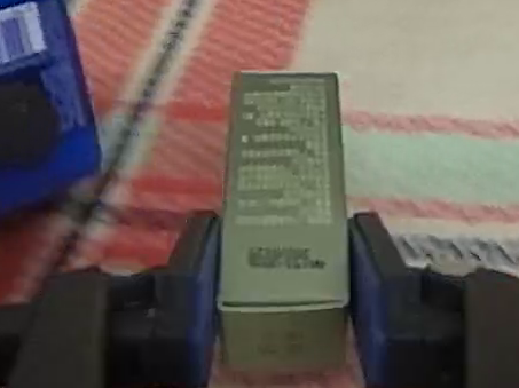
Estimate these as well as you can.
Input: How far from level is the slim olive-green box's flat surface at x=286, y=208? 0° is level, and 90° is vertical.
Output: 10 degrees
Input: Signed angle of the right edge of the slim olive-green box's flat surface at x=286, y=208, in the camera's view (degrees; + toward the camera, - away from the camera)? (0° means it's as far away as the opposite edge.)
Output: 6
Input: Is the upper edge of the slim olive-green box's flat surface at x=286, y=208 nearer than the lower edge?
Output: no
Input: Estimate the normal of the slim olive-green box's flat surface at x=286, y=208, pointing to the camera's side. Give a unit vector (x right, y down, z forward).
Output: [-0.09, -0.75, -0.66]
